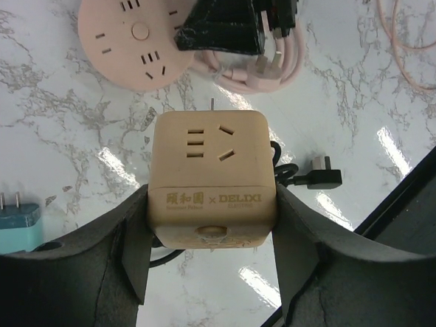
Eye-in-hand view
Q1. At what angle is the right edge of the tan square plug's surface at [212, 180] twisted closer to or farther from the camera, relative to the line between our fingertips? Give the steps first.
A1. Normal (right, down, forward): (-0.02, -0.47, -0.88)
Line between the fingertips: (1.00, -0.01, 0.00)
Result: Closer by 1°.

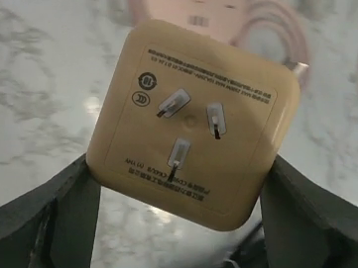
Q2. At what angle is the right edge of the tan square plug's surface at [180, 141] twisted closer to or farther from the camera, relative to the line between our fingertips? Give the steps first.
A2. Normal (right, down, forward): (-0.07, 0.15, -0.99)
Line between the fingertips: (1.00, 0.00, -0.02)
Result: Closer by 3°.

